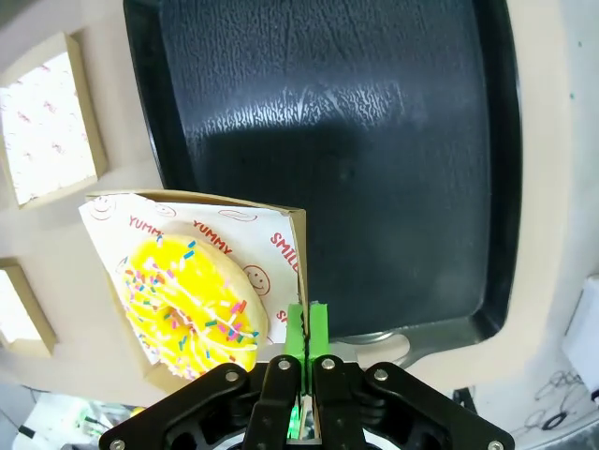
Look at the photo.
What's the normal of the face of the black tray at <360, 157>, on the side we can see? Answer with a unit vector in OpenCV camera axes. x=-0.06, y=0.38, z=-0.92
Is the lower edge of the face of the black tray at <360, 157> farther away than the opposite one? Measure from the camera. Yes.
